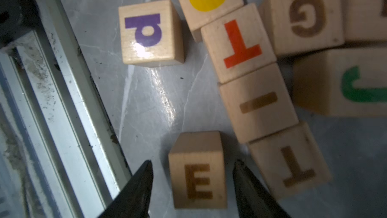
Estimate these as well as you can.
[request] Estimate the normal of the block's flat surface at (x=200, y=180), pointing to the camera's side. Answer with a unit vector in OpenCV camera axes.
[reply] [-0.11, 0.18, -0.98]
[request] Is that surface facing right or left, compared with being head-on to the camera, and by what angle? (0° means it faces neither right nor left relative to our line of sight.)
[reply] Left by 5 degrees
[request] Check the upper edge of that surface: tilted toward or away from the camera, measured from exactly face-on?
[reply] Toward the camera
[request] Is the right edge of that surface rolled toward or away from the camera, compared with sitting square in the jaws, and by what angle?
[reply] Toward the camera by 8 degrees
